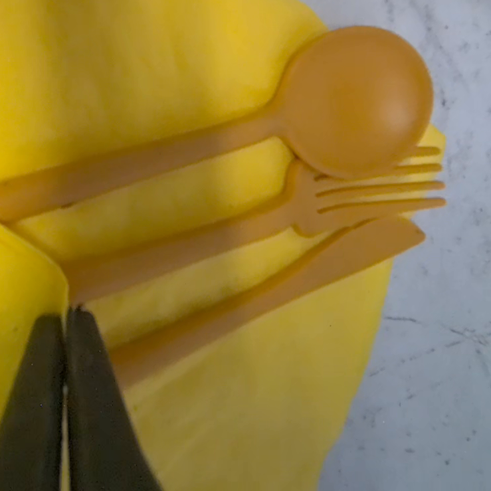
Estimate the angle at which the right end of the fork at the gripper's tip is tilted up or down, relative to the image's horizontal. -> 17° up
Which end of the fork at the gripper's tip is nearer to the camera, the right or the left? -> left
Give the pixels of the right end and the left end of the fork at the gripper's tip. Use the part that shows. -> (443, 169) and (66, 284)
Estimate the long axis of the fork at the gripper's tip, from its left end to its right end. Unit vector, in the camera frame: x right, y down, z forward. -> [0.75, -0.27, 0.61]
